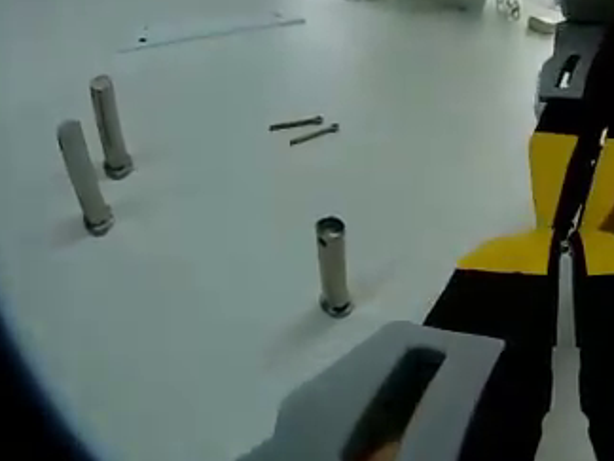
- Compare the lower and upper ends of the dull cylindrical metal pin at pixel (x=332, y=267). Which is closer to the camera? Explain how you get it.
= Ends: upper (x=329, y=216); lower (x=337, y=317)
Axis, lower to upper (right, down, forward): x=-0.02, y=-0.70, z=-0.71
Result: Upper.
